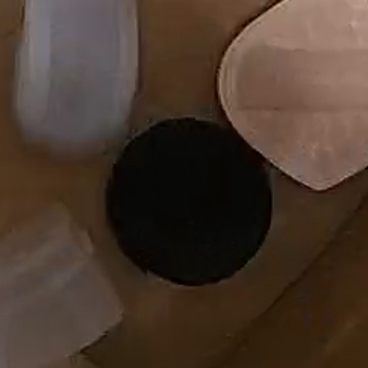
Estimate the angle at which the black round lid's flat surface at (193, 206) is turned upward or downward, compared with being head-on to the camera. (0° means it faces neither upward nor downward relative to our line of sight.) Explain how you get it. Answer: Normal (right, down, forward): (-0.01, 0.09, -1.00)
Result: Downward by 7 degrees.
